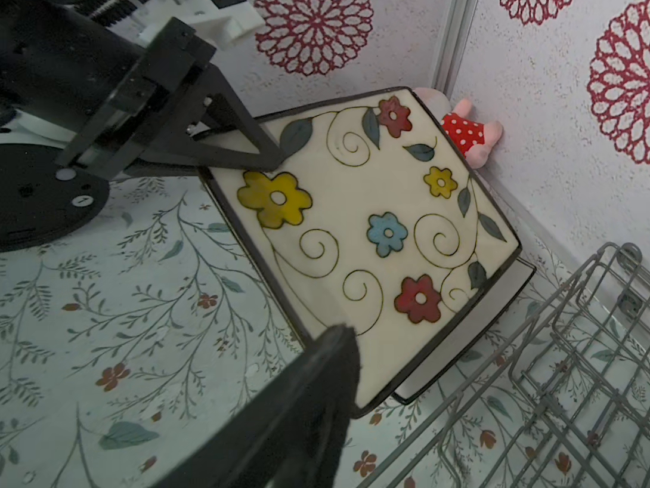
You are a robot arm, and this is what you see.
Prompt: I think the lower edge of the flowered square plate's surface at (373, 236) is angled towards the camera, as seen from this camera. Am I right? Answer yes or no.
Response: yes

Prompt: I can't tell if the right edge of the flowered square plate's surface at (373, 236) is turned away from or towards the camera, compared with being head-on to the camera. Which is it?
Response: away from the camera

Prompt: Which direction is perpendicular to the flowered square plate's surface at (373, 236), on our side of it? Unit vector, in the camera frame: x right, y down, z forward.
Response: [0.26, -0.42, -0.87]

